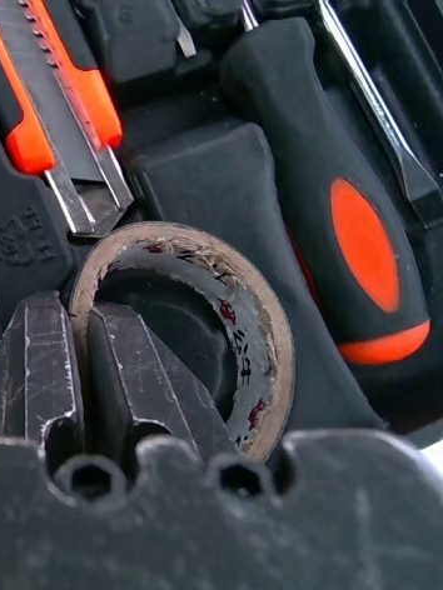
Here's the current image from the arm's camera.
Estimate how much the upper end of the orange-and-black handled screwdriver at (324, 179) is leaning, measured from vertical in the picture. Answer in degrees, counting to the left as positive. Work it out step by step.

Ends: upper (243, 2); lower (405, 358)
Result: 24

